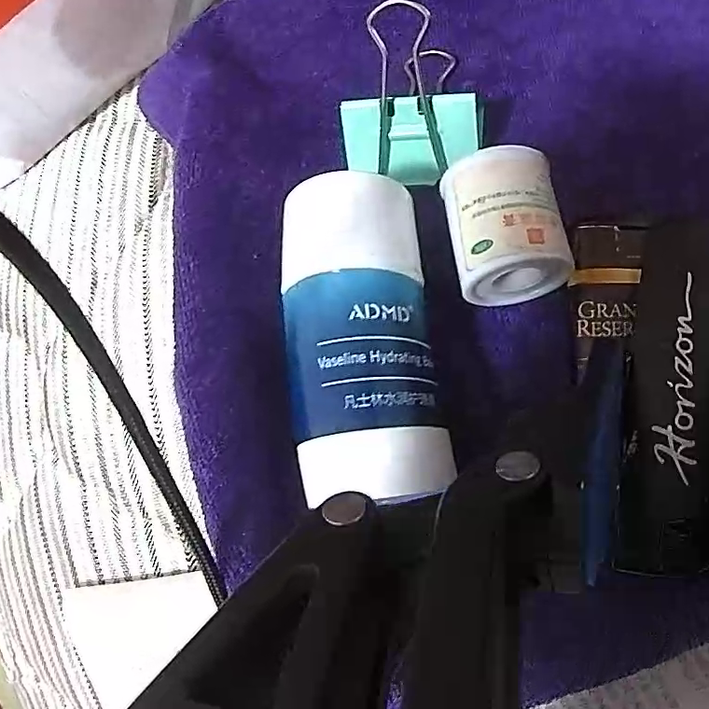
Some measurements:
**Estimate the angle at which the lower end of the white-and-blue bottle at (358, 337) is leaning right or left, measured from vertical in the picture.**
5 degrees right

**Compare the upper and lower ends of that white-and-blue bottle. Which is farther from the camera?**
The upper end

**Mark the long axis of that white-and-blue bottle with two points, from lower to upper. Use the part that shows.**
(382, 501) and (352, 171)

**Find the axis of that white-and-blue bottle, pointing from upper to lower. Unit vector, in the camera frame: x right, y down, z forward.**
[0.07, 0.96, -0.27]

